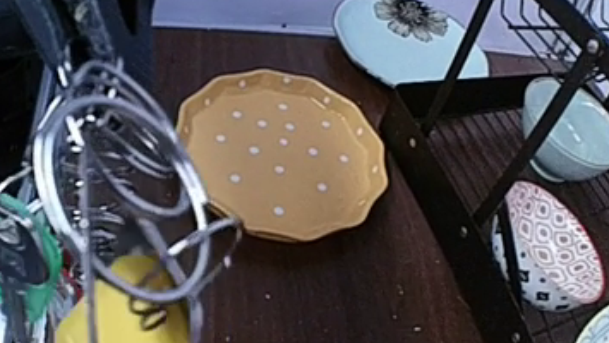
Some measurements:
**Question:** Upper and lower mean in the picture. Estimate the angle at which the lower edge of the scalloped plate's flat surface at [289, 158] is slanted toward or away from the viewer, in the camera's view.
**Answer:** toward the viewer by 41 deg

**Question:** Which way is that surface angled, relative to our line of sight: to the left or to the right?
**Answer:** to the right

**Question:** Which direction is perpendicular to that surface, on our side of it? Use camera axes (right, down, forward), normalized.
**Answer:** [0.24, -0.63, -0.74]

